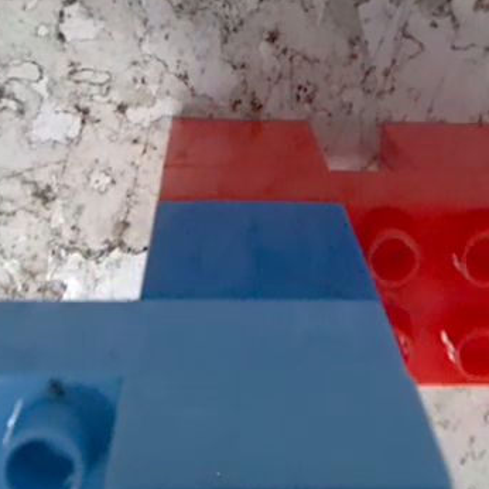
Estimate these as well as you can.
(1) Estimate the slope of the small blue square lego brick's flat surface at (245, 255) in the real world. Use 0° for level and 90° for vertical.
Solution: 87°
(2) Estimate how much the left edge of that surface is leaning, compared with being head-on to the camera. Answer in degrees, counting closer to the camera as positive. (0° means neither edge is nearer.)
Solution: -3
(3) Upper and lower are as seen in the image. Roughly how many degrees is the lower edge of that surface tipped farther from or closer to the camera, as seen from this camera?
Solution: 66° closer to the camera
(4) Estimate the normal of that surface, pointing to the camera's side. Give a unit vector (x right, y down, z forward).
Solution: (-0.02, -0.92, -0.40)
